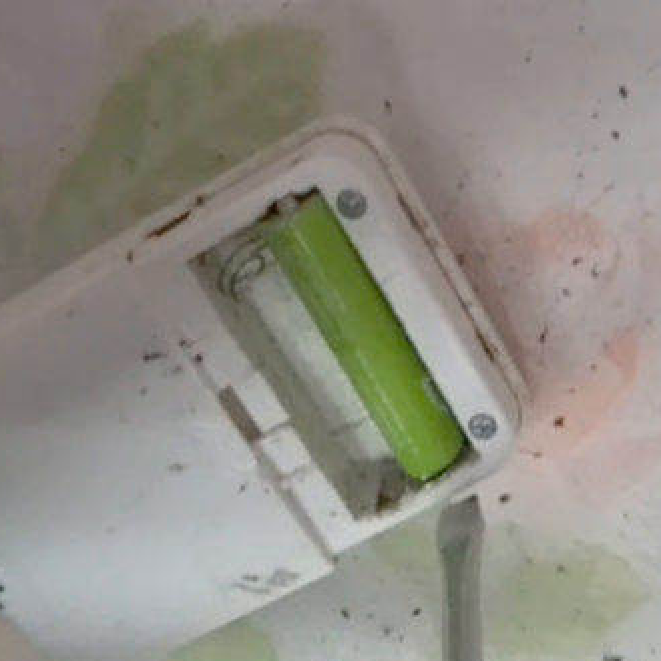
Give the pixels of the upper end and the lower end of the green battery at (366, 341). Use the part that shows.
(288, 209) and (442, 472)
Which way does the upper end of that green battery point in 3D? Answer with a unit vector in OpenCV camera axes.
x=-0.53, y=-0.84, z=-0.14
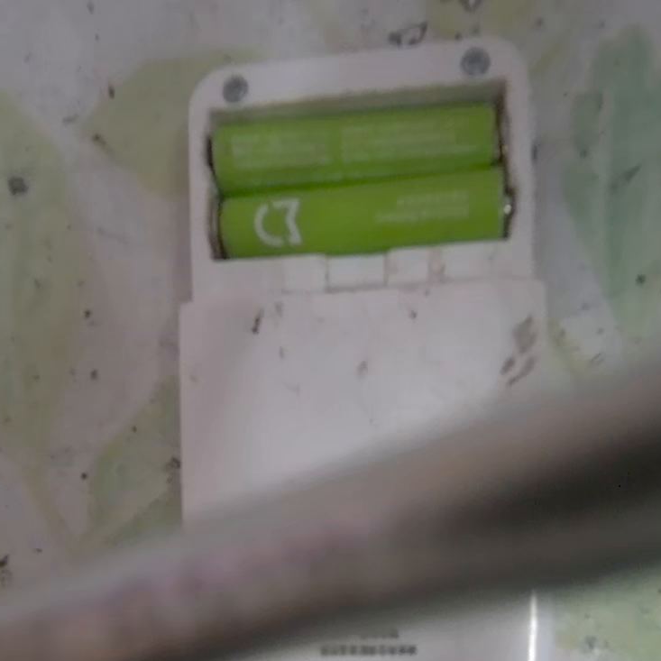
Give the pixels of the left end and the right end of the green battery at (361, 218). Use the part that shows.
(218, 233) and (505, 202)
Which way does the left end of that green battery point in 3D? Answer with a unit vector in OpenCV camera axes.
x=-0.98, y=0.09, z=0.18
